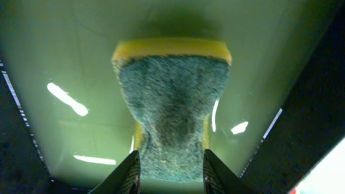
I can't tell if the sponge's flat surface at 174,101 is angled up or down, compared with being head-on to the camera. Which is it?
Down
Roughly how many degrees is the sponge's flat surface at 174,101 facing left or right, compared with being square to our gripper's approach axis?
1° left
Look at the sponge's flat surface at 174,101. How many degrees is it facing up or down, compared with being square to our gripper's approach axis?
6° down
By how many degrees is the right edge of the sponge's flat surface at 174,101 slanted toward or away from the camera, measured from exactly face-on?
1° toward
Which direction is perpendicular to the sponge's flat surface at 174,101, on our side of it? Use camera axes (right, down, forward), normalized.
x=-0.02, y=0.53, z=-0.85
